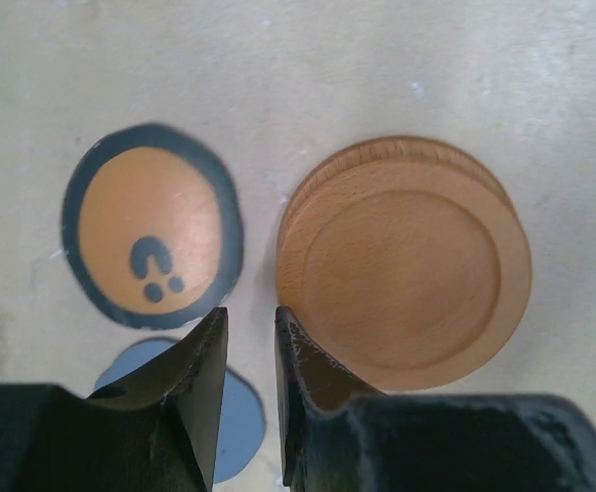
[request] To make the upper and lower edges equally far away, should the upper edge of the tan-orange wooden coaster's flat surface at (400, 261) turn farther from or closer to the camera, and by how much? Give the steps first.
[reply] Normal (right, down, forward): (-0.09, 0.27, -0.96)
Result: turn it 18 degrees farther from the camera
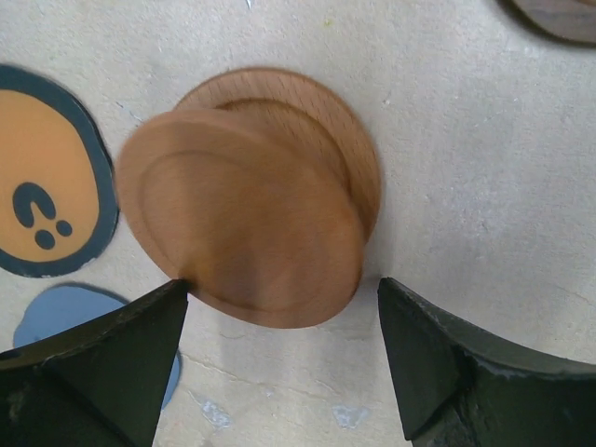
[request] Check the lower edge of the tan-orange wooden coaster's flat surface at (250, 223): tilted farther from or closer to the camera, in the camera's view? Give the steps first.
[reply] Normal (right, down, forward): (-0.22, 0.47, -0.86)
Result: farther
